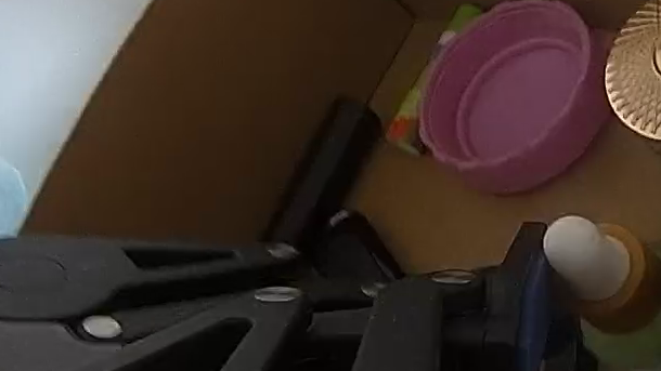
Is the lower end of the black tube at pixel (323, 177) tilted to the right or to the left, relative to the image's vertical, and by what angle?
30° left
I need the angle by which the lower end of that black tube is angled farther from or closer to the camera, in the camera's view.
6° closer
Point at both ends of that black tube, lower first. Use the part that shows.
(283, 251) and (365, 104)
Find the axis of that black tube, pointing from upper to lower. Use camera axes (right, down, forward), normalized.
[-0.50, 0.86, -0.11]
